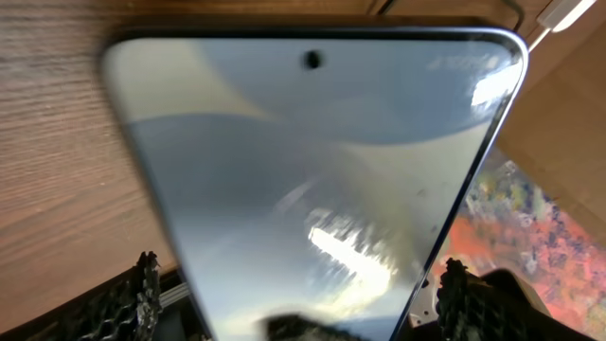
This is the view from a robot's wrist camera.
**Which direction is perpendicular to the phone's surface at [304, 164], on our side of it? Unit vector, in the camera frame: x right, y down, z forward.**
[0.03, 0.62, -0.78]

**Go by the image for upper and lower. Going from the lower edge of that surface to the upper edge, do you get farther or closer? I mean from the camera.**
Closer.

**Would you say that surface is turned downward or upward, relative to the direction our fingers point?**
Down.

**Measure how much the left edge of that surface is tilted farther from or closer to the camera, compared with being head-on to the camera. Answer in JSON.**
{"direction": "closer", "degrees": 2}

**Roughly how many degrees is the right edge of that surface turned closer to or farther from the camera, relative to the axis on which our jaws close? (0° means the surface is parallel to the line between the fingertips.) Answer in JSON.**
{"direction": "farther", "degrees": 2}

